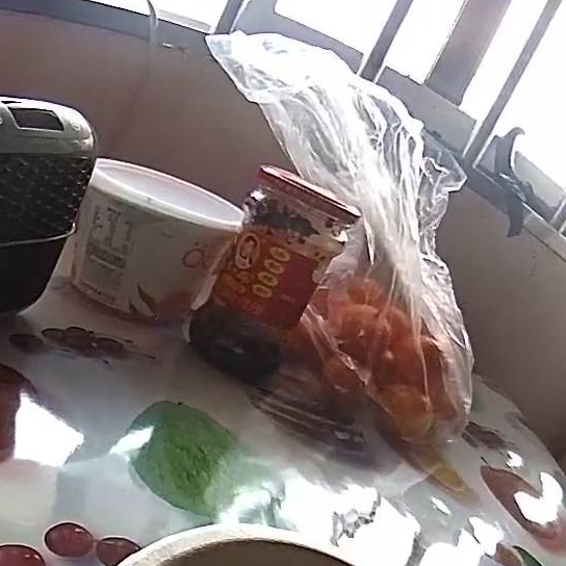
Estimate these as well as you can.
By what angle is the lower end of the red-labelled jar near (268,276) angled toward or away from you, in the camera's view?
15 degrees away
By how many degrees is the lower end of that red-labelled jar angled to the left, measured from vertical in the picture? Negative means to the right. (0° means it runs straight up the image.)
24
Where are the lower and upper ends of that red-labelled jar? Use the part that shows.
(225,374) and (310,180)
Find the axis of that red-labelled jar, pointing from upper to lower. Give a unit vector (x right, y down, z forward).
[-0.40, 0.88, 0.26]
